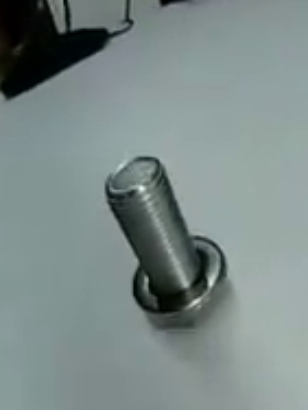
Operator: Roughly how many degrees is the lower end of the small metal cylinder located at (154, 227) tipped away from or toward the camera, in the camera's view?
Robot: Away by 39 deg.
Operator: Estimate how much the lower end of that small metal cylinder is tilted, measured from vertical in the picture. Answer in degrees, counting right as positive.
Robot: 23
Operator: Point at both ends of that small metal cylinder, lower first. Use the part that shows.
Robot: (183, 293) and (128, 161)
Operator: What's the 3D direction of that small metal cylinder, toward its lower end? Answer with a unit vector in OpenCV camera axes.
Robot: (0.32, 0.75, 0.58)
